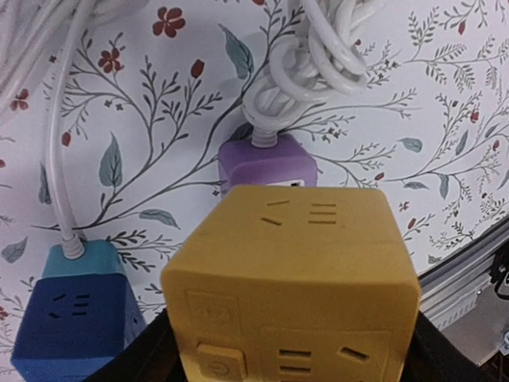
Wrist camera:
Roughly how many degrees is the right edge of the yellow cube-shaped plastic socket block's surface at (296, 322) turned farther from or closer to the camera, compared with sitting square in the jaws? Closer by 6 degrees.
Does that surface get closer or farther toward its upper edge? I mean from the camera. Closer.
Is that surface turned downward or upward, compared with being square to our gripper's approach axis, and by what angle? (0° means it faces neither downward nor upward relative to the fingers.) Up by 15 degrees.
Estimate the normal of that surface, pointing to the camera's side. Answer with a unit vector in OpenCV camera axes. x=-0.22, y=0.29, z=-0.93
